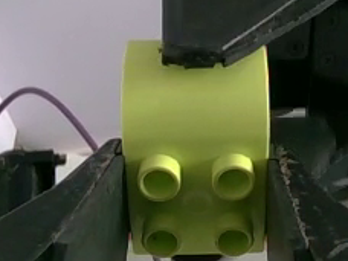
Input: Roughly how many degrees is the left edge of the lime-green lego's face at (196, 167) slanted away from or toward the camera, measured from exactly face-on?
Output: 1° away
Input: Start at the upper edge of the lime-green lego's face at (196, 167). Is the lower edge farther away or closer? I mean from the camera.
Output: farther away
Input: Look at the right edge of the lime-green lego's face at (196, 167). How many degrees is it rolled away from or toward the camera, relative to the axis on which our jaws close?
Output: 2° away
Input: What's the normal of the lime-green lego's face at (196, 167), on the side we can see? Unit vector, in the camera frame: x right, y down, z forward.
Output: (-0.05, 0.39, -0.92)
